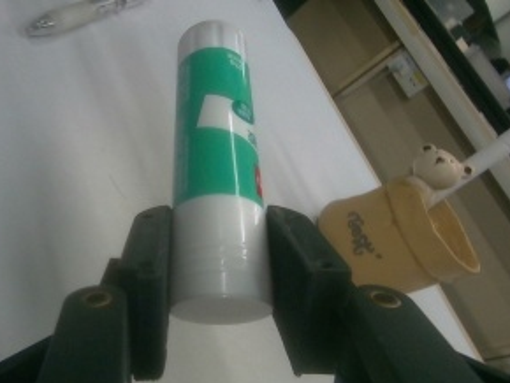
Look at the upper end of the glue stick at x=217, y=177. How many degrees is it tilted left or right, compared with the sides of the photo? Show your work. Ends: upper x=209, y=21; lower x=225, y=323
Result: Left by 3 degrees.
